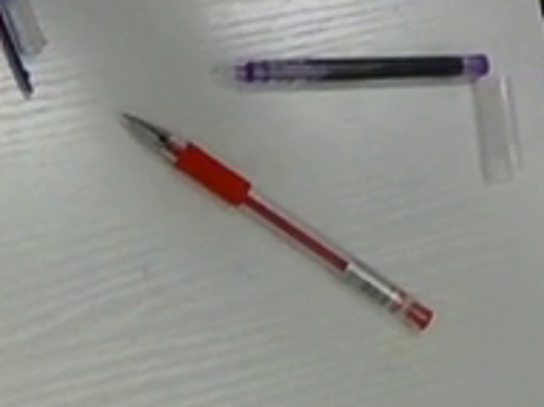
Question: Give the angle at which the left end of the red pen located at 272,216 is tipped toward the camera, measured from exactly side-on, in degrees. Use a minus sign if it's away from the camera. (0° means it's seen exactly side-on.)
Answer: 13

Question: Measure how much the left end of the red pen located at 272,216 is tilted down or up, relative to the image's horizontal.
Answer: up by 35°

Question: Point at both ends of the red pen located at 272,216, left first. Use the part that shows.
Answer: 124,113 and 429,324

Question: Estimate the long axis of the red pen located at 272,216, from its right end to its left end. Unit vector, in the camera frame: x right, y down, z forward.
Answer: (-0.81, -0.54, -0.22)

